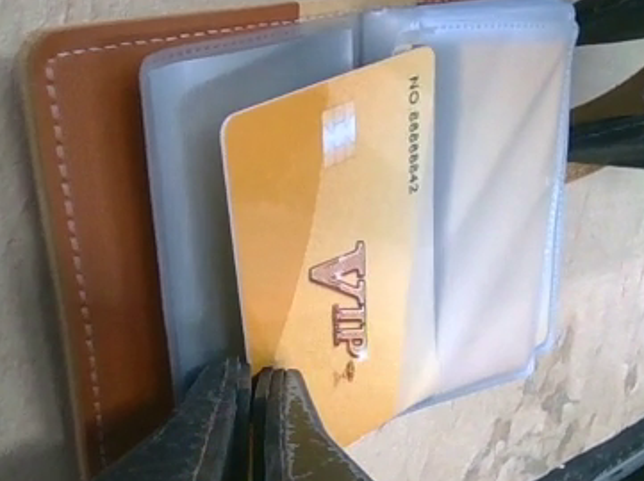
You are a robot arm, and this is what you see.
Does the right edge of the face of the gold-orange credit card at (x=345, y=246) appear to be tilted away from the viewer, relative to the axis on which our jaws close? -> Yes.
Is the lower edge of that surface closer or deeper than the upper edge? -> Deeper.
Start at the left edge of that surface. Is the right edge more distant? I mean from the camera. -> Yes.
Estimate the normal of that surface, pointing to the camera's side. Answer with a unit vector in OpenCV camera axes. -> [0.66, 0.25, -0.71]
